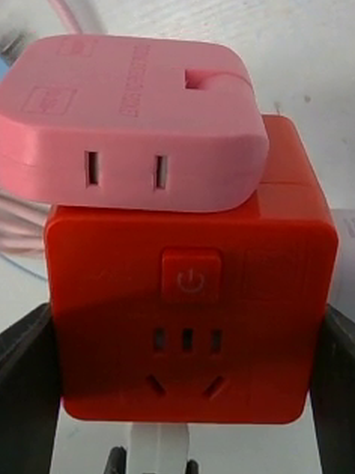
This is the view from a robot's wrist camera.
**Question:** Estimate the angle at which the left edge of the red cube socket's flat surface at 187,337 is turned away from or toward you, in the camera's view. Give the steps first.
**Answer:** Normal (right, down, forward): x=-0.01, y=0.54, z=-0.84
Result: 0°

